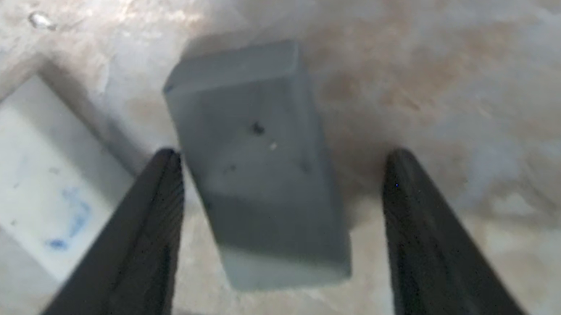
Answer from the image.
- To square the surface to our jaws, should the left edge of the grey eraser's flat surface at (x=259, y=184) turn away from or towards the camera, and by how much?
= Turn it 7° towards the camera
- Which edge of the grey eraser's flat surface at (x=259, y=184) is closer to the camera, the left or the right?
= Right
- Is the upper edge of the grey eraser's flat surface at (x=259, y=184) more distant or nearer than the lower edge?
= Nearer
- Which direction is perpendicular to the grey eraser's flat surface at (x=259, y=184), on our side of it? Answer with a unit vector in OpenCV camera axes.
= [-0.14, 0.67, -0.73]
